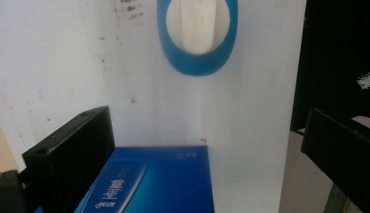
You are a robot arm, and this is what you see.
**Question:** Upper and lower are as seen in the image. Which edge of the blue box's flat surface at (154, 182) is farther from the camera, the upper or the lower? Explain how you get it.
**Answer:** Normal (right, down, forward): (-0.05, -0.94, -0.34)
Result: Upper

